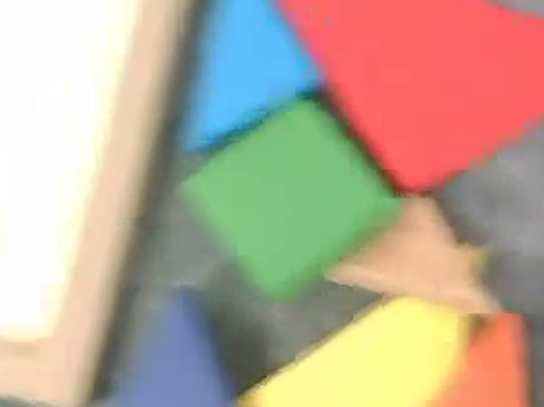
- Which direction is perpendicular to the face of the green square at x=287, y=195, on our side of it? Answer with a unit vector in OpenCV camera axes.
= (-0.10, -0.14, -0.99)
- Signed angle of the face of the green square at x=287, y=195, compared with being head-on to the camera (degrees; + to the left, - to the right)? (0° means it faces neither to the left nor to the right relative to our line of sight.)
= 5
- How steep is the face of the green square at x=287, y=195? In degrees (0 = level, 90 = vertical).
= 1°
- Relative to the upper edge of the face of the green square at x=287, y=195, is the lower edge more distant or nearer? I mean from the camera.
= Nearer
